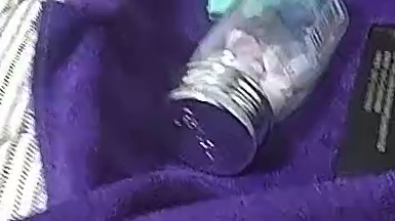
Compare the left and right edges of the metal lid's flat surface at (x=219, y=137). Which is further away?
left

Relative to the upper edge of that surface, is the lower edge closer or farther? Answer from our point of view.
farther

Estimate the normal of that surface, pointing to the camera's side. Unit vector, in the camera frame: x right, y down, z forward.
x=-0.35, y=0.63, z=-0.69

